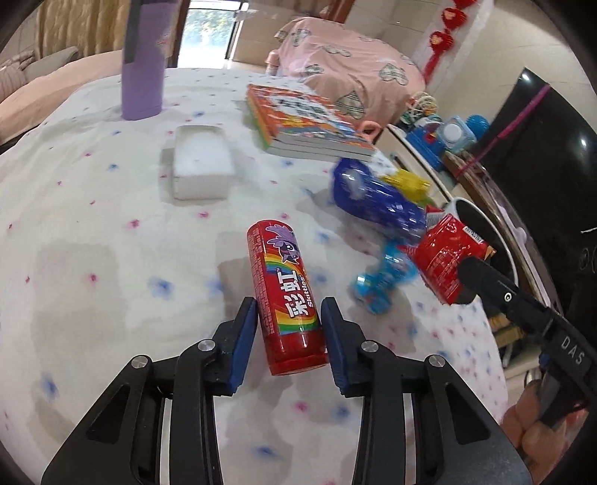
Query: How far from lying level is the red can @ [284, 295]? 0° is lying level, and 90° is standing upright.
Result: 5°
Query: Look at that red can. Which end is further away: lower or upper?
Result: upper
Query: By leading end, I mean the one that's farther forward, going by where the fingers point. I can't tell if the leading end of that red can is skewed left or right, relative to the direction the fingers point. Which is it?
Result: left
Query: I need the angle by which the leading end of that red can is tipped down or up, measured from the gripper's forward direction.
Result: 37° up
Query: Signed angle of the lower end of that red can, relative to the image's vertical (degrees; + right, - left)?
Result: 12
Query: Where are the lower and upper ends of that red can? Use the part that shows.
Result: [301, 371] and [269, 219]
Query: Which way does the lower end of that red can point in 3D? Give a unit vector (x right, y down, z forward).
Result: x=0.22, y=0.77, z=-0.60
